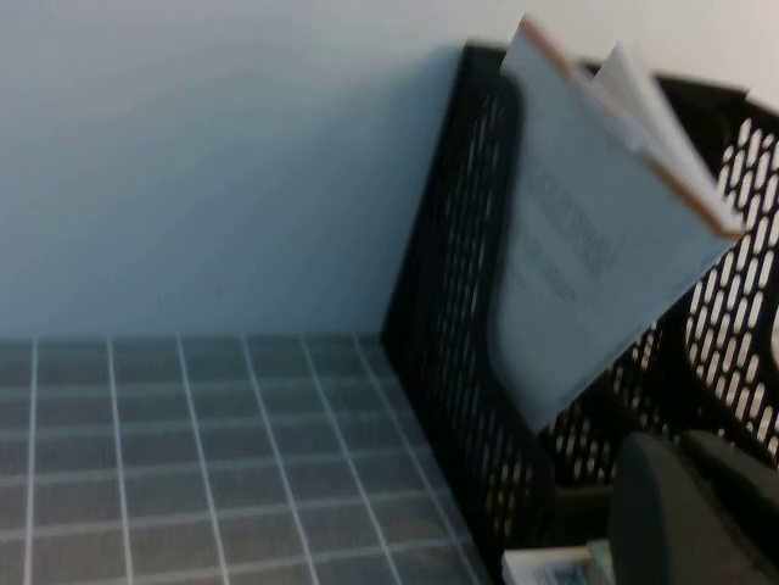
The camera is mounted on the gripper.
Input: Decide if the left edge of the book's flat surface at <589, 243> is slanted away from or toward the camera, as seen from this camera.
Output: Away from the camera.
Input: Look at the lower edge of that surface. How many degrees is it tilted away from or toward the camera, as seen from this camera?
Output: 0°.
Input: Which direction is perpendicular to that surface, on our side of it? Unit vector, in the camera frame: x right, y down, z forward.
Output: x=-0.88, y=0.04, z=-0.48
